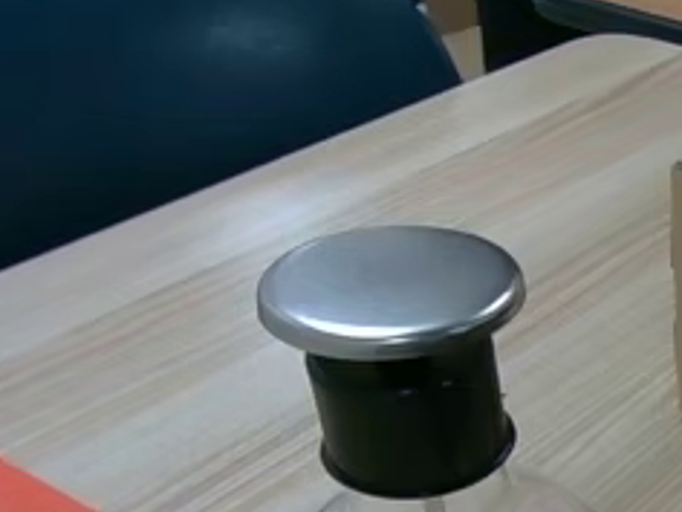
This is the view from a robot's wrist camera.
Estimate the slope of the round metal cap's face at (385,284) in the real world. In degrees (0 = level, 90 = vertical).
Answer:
2°
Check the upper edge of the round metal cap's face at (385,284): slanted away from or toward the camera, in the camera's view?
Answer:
away from the camera
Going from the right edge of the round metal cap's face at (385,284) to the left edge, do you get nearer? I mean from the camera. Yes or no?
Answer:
no
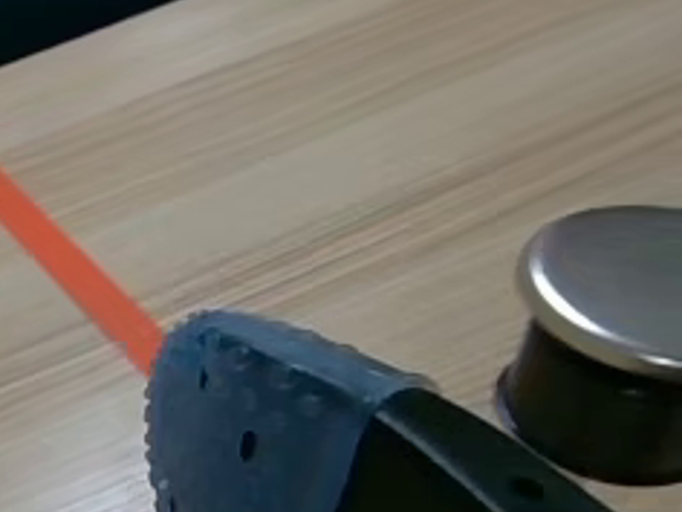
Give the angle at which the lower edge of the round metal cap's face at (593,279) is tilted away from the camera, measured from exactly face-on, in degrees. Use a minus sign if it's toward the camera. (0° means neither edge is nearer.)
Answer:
-49
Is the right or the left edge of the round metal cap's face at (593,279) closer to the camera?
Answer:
the left edge
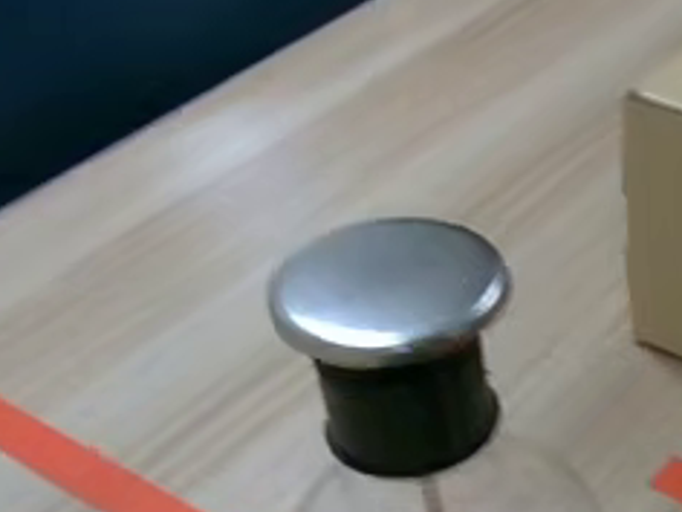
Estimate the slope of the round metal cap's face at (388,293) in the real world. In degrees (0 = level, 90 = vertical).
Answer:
3°
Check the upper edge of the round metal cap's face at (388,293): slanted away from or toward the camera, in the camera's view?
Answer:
away from the camera
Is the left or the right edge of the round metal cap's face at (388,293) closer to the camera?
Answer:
the right edge
